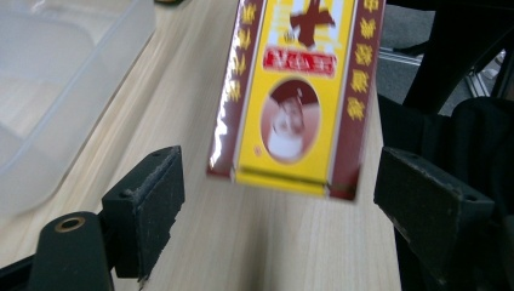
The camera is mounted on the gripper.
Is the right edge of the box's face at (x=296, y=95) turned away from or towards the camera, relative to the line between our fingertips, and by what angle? 3 degrees towards the camera
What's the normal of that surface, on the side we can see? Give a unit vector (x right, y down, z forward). (-0.06, -0.03, -1.00)
